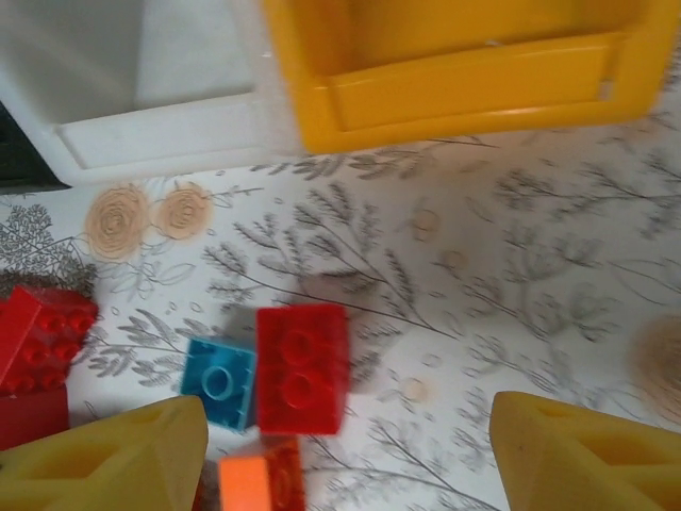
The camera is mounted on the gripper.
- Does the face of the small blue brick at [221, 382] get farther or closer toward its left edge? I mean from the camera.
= farther
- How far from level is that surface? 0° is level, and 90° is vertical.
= 6 degrees
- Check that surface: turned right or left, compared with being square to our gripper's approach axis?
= left
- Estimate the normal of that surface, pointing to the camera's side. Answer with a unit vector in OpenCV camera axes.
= [-0.26, -0.26, -0.93]
